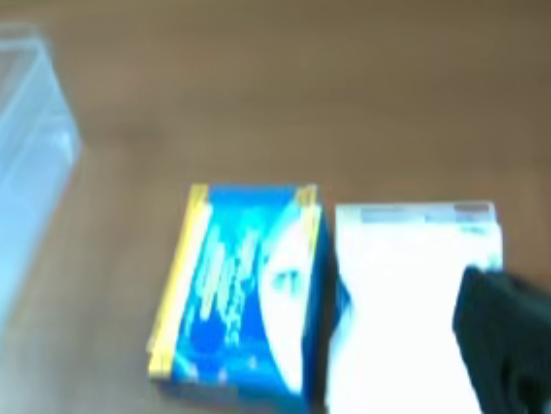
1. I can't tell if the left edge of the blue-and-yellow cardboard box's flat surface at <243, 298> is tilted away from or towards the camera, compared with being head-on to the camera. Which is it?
Away from the camera
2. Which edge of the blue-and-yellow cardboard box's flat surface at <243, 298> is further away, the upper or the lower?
The upper edge
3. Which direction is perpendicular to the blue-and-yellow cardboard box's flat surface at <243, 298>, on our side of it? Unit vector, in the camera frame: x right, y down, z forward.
x=-0.20, y=-0.66, z=-0.73
